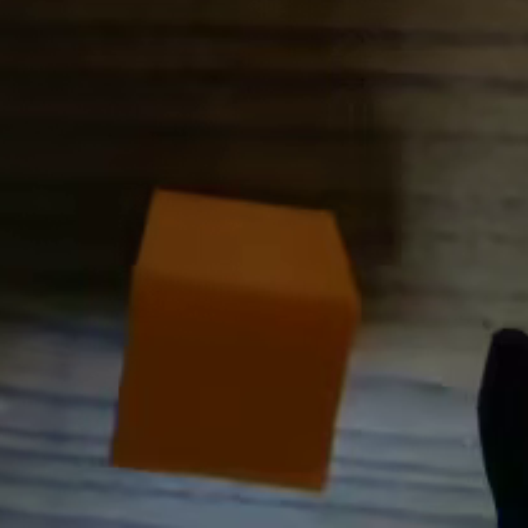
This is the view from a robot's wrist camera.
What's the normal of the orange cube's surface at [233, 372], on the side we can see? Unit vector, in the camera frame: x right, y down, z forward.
[0.06, 0.34, -0.94]
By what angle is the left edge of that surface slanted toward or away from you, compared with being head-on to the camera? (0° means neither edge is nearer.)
toward by 1 degree
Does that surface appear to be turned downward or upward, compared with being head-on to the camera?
down
